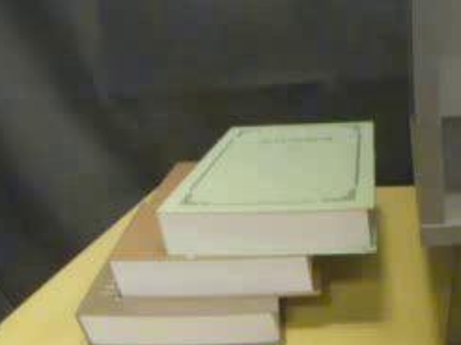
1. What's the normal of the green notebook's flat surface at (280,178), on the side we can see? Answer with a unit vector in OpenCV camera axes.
(-0.11, -0.94, -0.34)
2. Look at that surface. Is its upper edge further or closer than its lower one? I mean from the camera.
Further
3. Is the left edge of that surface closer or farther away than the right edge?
Farther away
